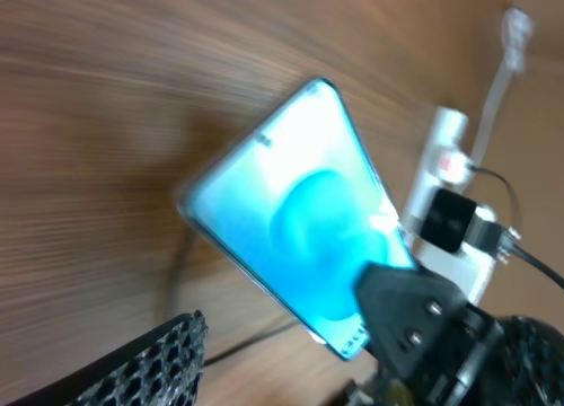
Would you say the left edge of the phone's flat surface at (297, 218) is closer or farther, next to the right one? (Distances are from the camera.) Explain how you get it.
Normal (right, down, forward): [0.49, 0.31, -0.82]
Result: Closer.
